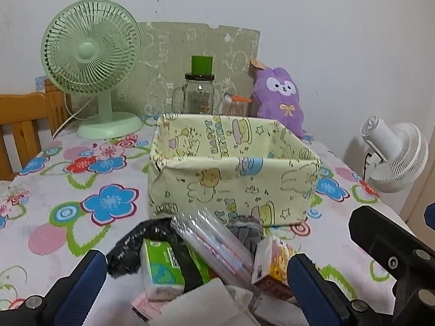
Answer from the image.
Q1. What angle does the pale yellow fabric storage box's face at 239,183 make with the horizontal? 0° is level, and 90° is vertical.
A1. 88 deg.

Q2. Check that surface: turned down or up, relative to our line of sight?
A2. Down.

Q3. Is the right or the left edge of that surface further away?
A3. Right.

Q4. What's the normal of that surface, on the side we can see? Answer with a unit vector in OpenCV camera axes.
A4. [0.18, 0.50, -0.85]

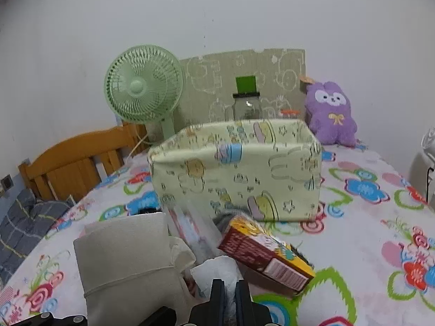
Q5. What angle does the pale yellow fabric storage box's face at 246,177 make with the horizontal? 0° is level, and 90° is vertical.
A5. 88 deg.

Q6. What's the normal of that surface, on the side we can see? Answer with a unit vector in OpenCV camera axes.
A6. [-0.18, 0.40, -0.90]

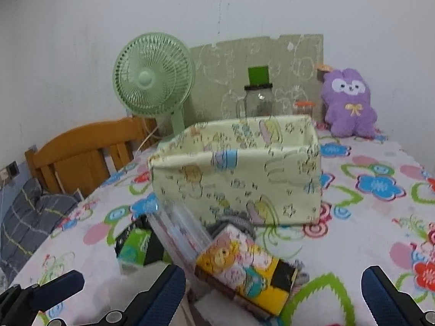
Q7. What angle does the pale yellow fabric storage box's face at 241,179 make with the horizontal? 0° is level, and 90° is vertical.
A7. 88 deg.

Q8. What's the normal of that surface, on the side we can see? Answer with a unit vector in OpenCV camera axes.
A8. [-0.26, 0.43, -0.86]

